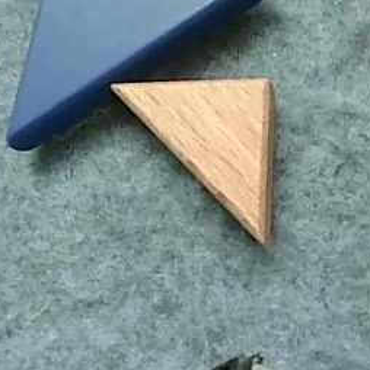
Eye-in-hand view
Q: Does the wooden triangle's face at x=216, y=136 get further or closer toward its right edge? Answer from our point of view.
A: Closer.
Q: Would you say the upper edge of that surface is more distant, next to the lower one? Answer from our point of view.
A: Yes.
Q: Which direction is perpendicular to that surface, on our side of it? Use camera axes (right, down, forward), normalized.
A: [-0.28, -0.25, -0.93]
